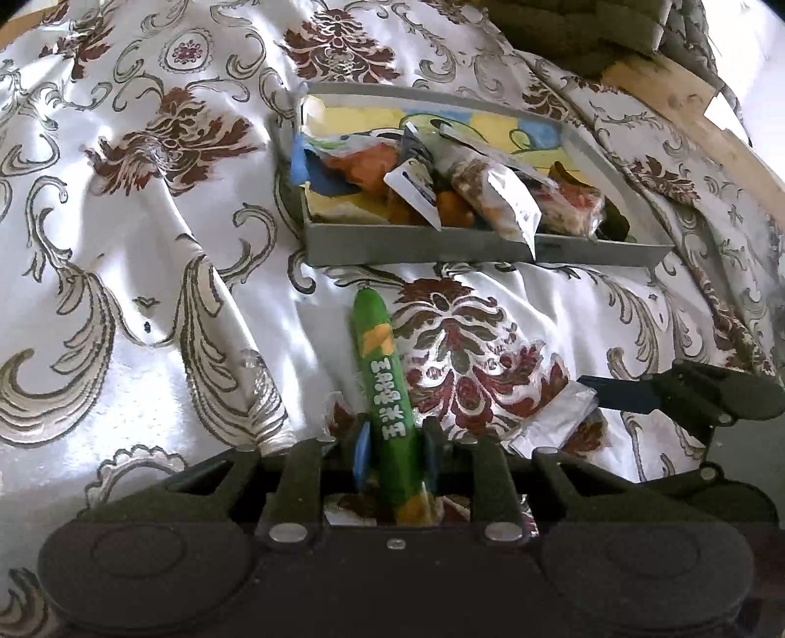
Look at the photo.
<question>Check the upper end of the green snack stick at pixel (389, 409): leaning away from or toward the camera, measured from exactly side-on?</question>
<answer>Away.</answer>
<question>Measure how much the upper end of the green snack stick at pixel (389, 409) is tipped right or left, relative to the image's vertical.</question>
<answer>Left by 11°.</answer>
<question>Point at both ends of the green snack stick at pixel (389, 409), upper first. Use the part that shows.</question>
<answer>(366, 288) and (413, 528)</answer>
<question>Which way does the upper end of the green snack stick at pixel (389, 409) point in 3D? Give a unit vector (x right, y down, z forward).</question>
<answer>(-0.17, -0.74, 0.65)</answer>
